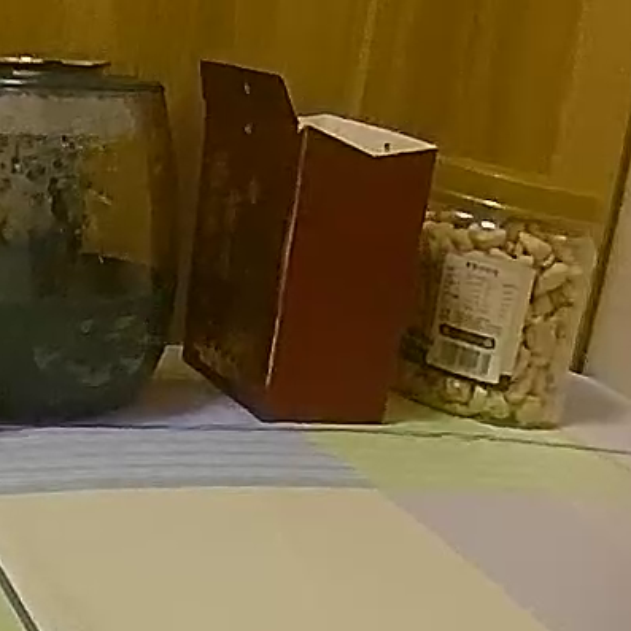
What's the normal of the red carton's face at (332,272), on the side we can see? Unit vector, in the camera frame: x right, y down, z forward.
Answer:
x=0.42, y=0.23, z=-0.88
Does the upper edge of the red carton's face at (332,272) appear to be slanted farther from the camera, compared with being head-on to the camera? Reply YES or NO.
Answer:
NO
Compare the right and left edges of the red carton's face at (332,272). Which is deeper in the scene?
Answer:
Right.
